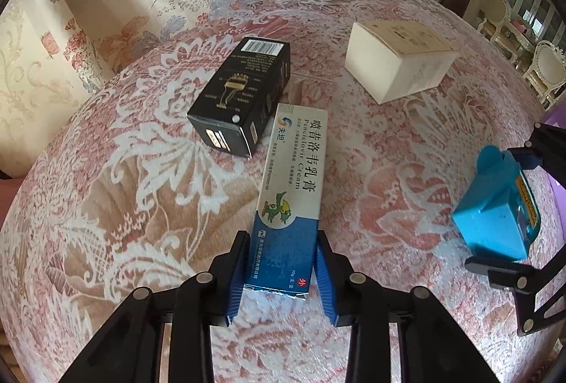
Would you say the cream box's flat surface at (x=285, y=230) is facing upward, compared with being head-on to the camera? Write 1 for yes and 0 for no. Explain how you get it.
Normal (right, down, forward): [-0.04, -0.41, -0.91]
Result: 1
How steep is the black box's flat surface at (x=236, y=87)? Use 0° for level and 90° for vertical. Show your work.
Normal (right, down, forward): [-0.04, -0.28, -0.96]
Up: [-0.03, -0.32, -0.95]
Result: 2 degrees.
